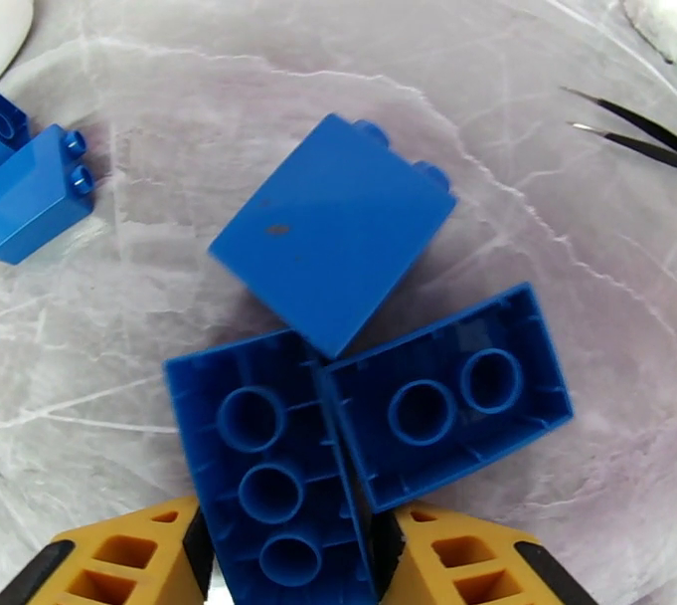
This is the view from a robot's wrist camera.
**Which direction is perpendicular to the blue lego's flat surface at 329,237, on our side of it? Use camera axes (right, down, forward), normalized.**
(-0.02, -0.14, -0.99)

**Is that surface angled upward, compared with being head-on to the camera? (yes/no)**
yes

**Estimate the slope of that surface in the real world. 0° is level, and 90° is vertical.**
1 degree

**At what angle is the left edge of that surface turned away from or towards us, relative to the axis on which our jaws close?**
7 degrees away

